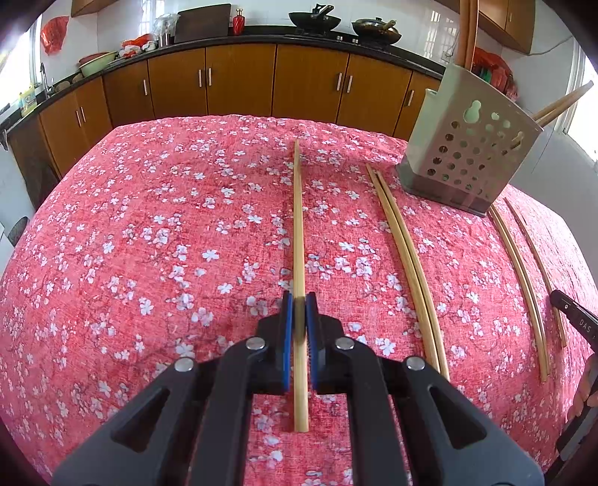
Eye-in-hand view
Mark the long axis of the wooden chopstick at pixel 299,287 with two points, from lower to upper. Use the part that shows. 301,432 and 296,140
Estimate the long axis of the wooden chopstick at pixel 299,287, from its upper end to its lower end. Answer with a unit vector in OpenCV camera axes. [0.01, 0.78, -0.63]
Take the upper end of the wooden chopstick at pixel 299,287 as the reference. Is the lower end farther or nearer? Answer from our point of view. nearer
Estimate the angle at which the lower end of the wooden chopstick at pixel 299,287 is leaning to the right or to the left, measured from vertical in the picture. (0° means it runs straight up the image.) right by 1 deg
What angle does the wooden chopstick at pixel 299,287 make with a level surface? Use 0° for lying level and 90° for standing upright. 0 deg
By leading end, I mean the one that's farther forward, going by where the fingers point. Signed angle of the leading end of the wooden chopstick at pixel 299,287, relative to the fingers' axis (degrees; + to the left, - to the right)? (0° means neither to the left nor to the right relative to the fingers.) 1
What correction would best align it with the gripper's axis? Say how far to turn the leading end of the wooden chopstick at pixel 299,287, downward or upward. turn it down by 36 deg
